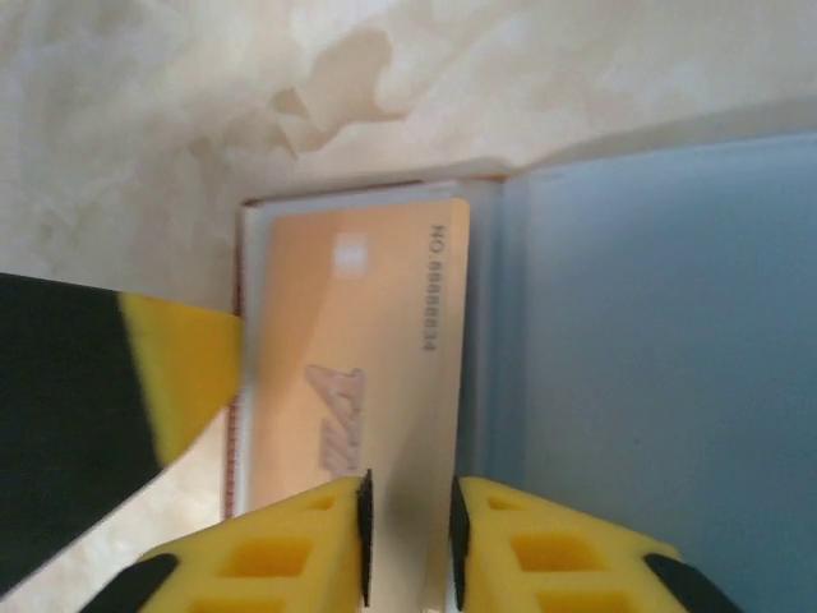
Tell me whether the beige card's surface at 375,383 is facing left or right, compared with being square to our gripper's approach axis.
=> left
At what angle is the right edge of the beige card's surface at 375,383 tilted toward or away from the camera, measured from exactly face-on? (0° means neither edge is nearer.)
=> toward by 36 degrees
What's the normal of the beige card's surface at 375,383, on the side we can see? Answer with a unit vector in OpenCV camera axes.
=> x=-0.53, y=-0.08, z=-0.84
